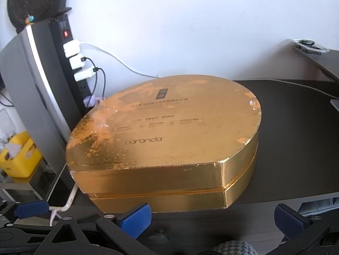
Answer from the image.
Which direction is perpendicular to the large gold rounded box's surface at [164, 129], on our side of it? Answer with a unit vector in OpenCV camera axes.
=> [-0.21, -0.81, -0.55]
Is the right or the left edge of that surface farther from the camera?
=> the left edge
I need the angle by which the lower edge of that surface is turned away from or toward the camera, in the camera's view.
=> toward the camera by 55 degrees
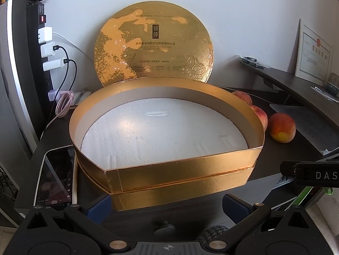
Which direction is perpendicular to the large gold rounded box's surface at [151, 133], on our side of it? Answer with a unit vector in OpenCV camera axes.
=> [0.06, -0.82, -0.57]
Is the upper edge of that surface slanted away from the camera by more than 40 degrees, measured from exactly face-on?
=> yes
